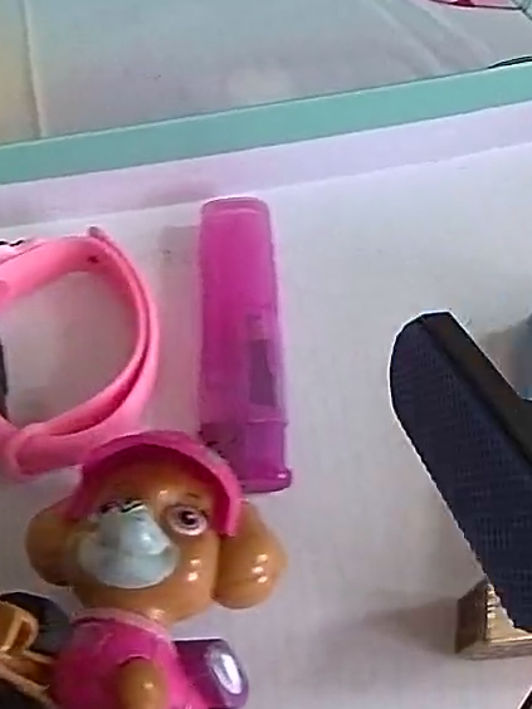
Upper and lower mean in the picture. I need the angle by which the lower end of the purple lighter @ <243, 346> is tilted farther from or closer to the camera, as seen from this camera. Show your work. Ends: lower <248, 495>; upper <232, 197>
Axis, upper to lower (right, down, forward): [0.08, 0.87, -0.48]
Result: Closer to the camera by 31 degrees.
